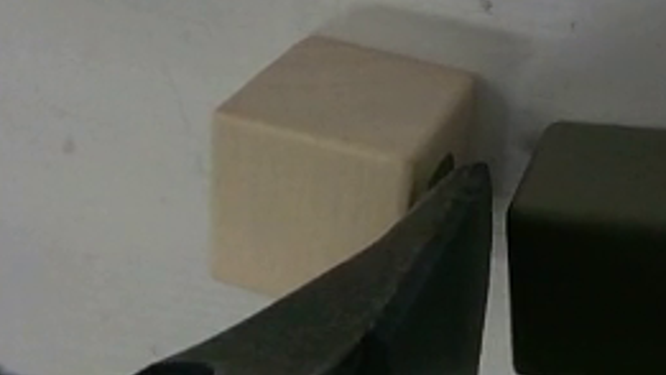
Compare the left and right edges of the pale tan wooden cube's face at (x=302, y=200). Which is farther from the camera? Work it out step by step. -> Normal (right, down, forward): x=-0.39, y=0.47, z=-0.79
Result: Left
